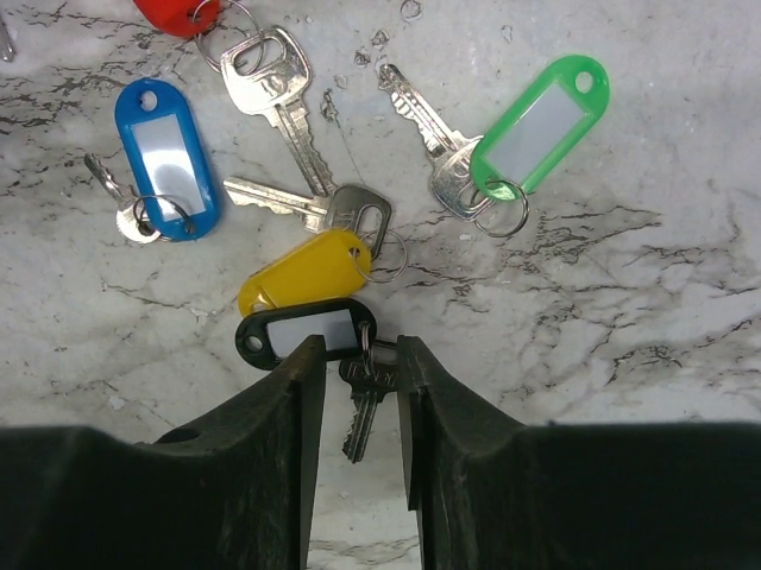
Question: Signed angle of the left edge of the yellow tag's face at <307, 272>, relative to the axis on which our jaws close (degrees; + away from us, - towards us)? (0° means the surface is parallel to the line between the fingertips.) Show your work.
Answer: Normal (right, down, forward): (-0.08, 0.29, -0.95)
Line between the fingertips: (1.00, -0.01, 0.01)
Result: 5

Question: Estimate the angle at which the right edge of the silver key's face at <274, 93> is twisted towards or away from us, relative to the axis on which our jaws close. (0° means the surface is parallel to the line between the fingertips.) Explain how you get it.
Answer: Normal (right, down, forward): (-0.01, 0.30, -0.96)
Line between the fingertips: (1.00, -0.01, 0.01)
Result: Towards by 1 degree.

